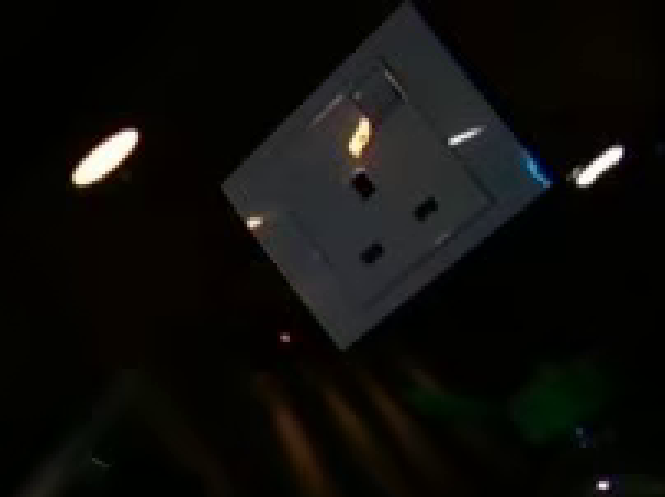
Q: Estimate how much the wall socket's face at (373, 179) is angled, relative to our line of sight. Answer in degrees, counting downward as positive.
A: 2
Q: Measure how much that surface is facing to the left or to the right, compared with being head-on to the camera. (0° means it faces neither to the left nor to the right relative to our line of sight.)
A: 22° to the left
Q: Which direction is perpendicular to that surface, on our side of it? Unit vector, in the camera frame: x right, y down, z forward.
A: [-0.39, 0.06, -0.92]
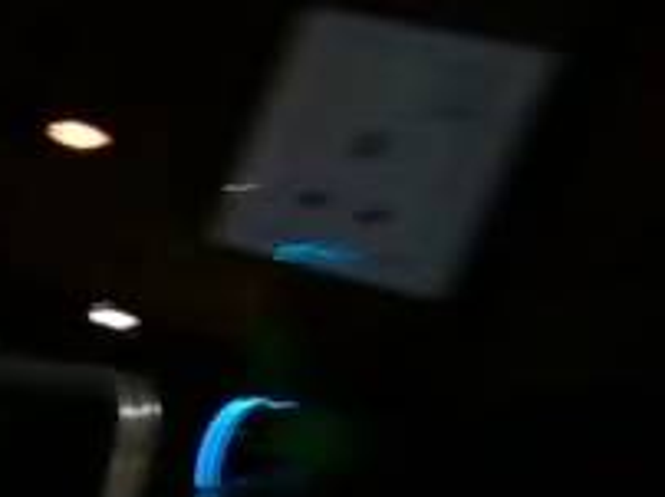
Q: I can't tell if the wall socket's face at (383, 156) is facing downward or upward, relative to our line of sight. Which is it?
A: upward
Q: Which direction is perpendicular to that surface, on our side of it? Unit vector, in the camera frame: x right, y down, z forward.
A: [0.00, -0.24, -0.97]
